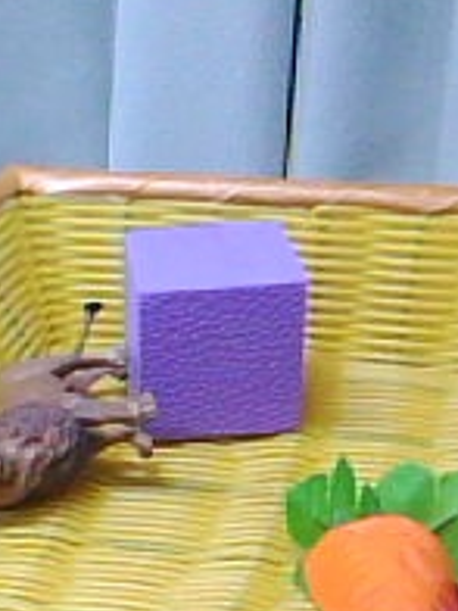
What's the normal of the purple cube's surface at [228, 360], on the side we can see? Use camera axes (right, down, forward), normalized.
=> [0.18, 0.44, -0.88]
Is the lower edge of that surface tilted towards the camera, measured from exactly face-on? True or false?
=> false
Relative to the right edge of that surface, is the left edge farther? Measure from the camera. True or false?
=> false
